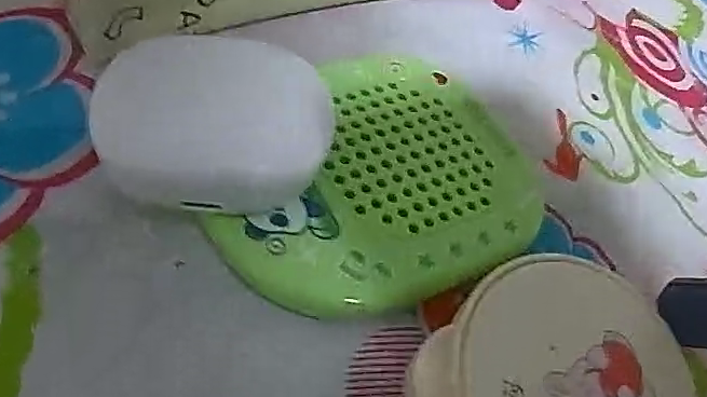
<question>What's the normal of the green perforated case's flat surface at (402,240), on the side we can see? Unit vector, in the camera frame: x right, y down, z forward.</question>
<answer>(0.23, -0.59, -0.77)</answer>
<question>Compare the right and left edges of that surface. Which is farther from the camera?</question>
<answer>The right edge.</answer>
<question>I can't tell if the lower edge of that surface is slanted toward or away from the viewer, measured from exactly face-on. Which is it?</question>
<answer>Toward the viewer.</answer>
